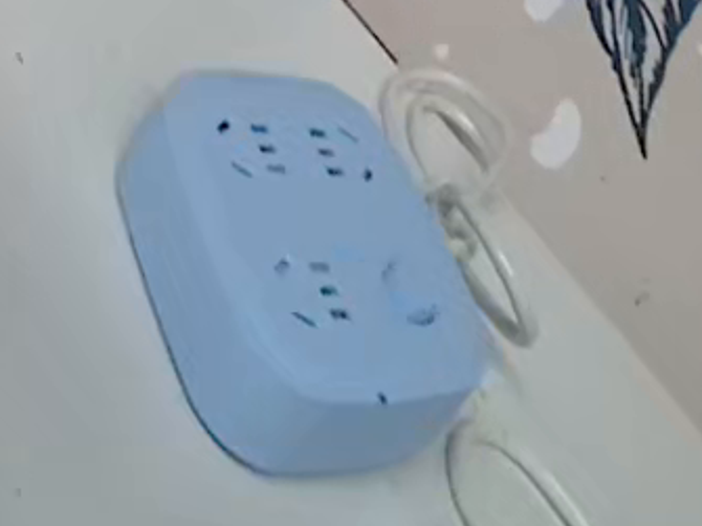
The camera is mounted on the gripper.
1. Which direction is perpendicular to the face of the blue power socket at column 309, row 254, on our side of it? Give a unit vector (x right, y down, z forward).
x=0.58, y=-0.59, z=-0.56
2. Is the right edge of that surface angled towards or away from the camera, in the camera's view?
away from the camera
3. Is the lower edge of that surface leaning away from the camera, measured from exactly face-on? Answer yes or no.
no
